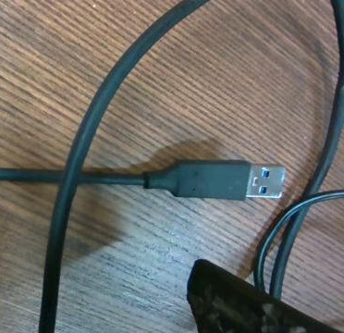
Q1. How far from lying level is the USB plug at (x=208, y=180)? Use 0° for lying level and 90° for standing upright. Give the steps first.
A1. Ends: right (x=284, y=182); left (x=144, y=178)
Axis, left to right (right, down, forward): (0.96, 0.02, 0.27)
Up: (0.58, 0.12, -0.81)
Result: 20°

